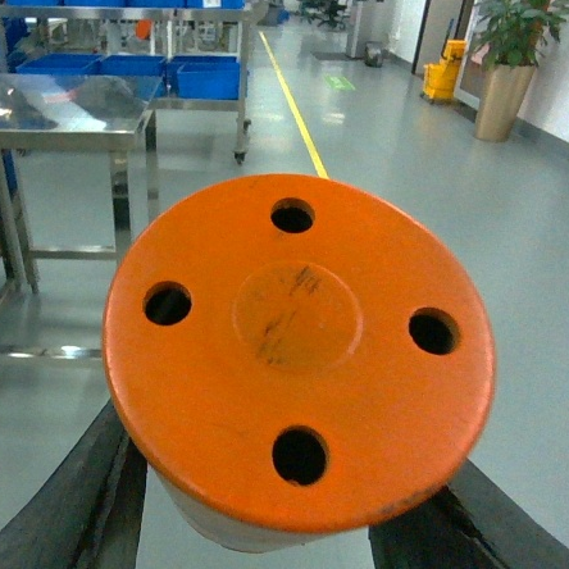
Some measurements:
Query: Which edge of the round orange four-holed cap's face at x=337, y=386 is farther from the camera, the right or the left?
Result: right
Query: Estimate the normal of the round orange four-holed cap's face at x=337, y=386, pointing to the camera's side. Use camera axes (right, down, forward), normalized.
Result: (0.13, -0.06, -0.99)
